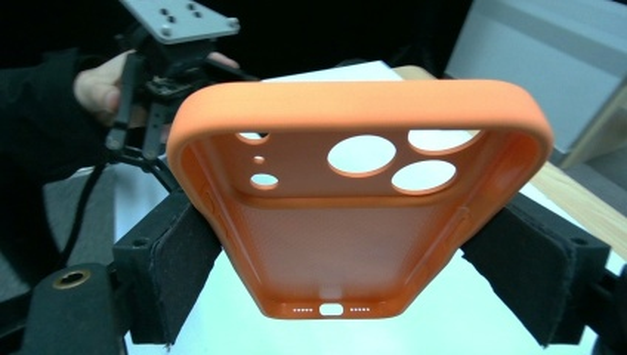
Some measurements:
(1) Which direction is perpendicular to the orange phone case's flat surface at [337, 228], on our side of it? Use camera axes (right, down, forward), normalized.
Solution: x=0.00, y=0.78, z=-0.63
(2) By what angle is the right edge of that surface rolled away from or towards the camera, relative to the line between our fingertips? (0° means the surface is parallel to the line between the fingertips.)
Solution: 0 deg.
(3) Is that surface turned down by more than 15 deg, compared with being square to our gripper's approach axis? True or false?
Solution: True.
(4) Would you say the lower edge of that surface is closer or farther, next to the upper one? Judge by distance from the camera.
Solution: Farther.
